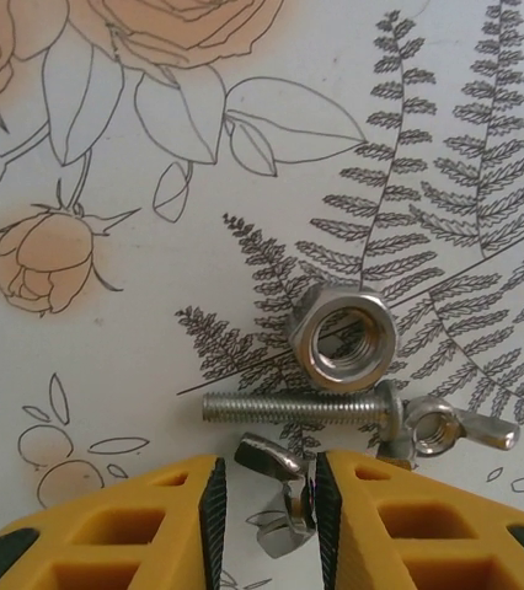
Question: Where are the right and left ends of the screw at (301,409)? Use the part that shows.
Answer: (403,410) and (203,407)

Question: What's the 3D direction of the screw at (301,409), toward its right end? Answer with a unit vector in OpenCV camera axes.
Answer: (1.00, 0.03, 0.05)

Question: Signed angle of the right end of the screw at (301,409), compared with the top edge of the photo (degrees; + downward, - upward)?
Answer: 1

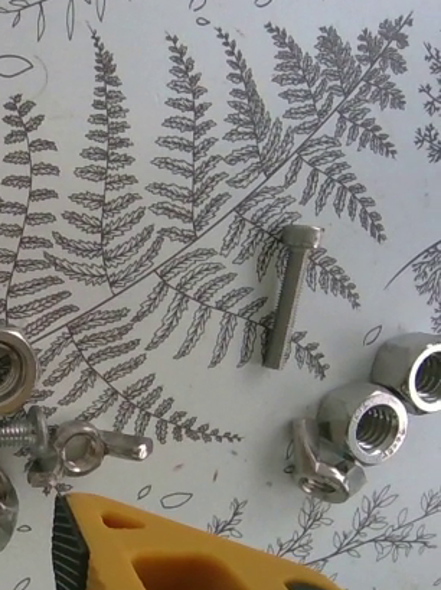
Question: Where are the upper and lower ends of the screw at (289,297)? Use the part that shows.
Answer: (305,225) and (272,368)

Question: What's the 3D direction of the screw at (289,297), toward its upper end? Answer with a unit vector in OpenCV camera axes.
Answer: (0.19, -0.98, -0.07)

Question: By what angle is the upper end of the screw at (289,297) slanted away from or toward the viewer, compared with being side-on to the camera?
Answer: 3 deg toward the viewer.

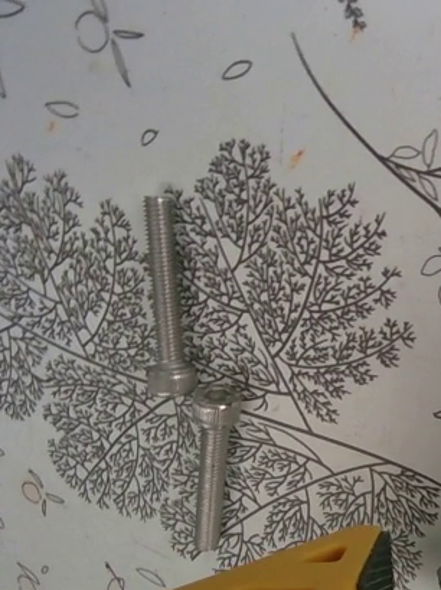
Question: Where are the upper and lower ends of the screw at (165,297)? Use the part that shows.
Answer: (158,196) and (172,395)

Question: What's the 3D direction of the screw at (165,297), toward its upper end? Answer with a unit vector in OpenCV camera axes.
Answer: (-0.04, -1.00, -0.07)

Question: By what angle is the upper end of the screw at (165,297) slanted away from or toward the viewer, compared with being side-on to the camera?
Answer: 4 deg toward the viewer.

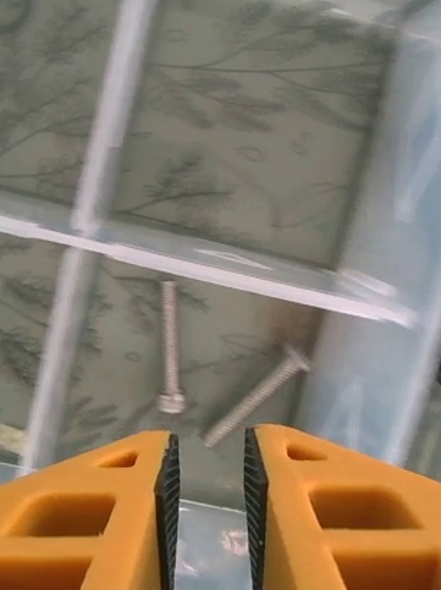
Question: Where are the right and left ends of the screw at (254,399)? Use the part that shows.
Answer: (302,354) and (205,445)

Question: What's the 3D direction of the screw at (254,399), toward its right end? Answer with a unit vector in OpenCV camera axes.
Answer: (0.73, -0.69, -0.05)

